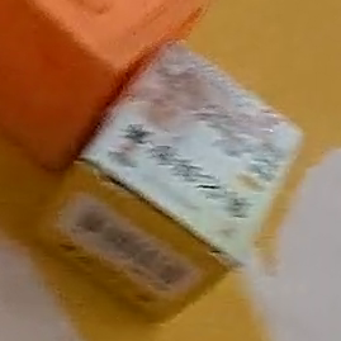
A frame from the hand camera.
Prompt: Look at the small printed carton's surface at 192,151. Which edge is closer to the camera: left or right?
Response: The left edge

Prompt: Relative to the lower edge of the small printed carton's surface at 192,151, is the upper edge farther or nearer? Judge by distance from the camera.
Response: Farther

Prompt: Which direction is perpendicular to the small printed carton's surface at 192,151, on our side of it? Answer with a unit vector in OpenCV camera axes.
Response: (0.43, -0.47, -0.77)

